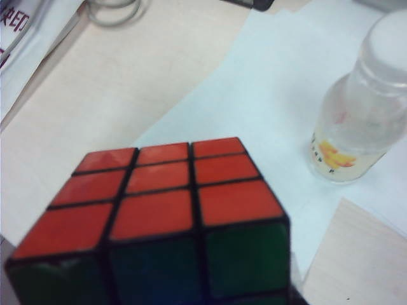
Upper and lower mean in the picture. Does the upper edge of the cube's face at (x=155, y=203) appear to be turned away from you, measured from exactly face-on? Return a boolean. true
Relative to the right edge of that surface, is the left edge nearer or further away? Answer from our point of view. further away
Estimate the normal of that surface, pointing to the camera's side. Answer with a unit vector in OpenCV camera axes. (-0.09, -0.92, -0.39)
